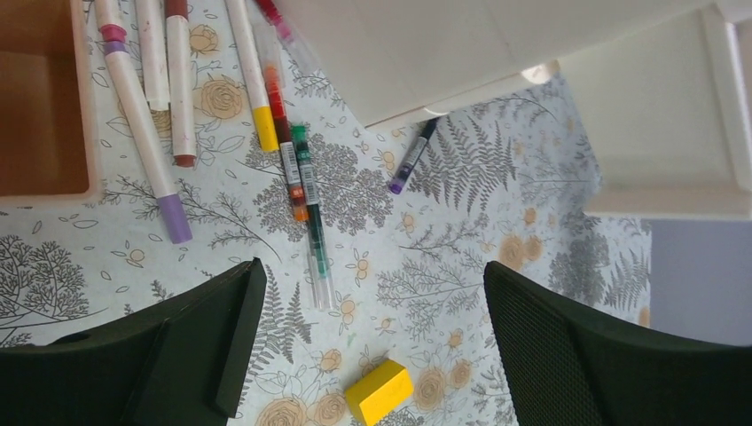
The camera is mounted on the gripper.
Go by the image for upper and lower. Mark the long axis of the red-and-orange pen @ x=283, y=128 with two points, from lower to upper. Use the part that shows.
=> x=301, y=221 and x=261, y=23
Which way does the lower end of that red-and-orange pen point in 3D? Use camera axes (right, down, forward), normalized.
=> x=0.17, y=0.98, z=0.14
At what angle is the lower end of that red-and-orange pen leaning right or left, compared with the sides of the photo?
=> 11 deg right
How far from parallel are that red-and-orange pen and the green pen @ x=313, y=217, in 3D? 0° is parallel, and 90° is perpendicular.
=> 3 deg
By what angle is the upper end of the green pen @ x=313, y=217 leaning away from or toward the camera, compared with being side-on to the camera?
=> 7 deg toward
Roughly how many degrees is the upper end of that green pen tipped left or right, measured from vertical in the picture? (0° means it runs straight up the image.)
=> 8 deg left
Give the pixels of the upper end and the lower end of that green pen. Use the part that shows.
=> x=300, y=124 and x=326, y=309
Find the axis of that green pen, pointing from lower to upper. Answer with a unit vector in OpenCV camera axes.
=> x=-0.12, y=-0.98, z=-0.13
